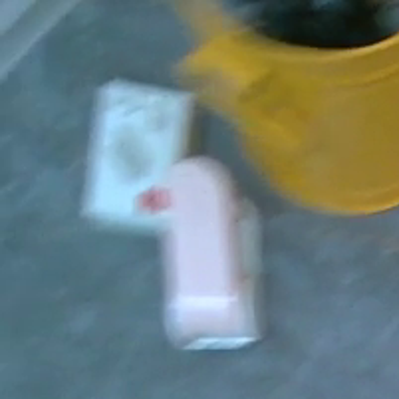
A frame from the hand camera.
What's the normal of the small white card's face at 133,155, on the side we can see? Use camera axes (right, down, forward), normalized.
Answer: (-0.23, -0.40, -0.89)
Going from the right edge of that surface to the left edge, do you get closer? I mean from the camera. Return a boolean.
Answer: false
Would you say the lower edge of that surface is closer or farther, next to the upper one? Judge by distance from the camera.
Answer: closer
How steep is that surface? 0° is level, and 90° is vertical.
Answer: 0 degrees
